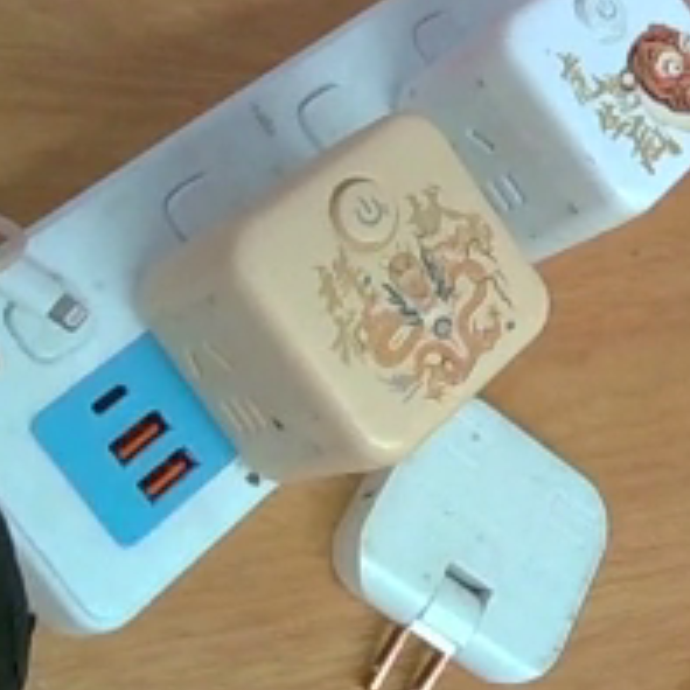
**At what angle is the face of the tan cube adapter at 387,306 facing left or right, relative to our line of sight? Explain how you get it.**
Normal (right, down, forward): x=0.42, y=-0.14, z=-0.89
Result: right by 27°

